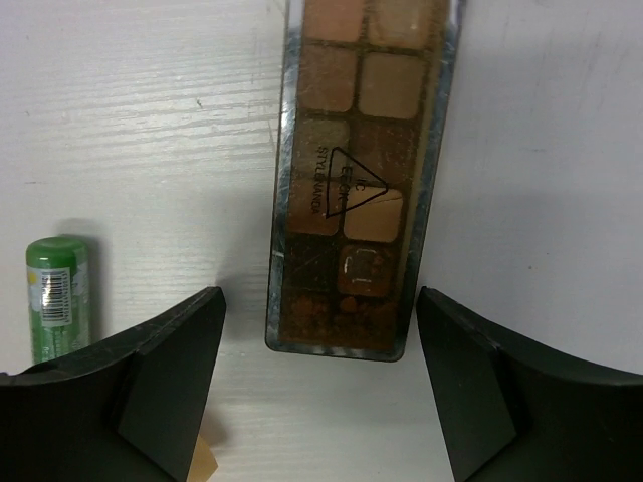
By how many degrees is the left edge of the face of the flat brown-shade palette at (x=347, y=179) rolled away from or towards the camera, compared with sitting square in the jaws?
1 deg towards the camera

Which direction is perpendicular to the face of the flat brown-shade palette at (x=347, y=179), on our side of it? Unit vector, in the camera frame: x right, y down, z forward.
[0.01, 0.28, -0.96]

